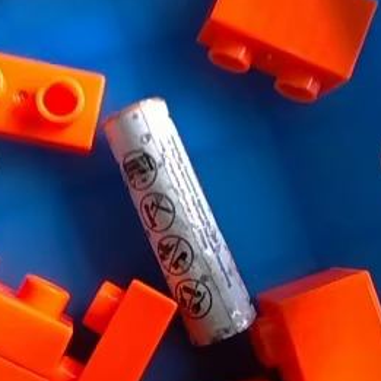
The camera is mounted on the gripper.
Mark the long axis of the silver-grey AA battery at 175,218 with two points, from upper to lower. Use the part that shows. 126,107 and 227,336
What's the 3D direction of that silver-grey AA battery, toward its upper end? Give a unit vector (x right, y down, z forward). (-0.40, -0.91, -0.08)
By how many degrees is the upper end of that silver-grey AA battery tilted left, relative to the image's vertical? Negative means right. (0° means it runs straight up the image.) 24
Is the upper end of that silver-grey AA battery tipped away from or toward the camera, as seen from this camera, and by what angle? 7 degrees toward the camera
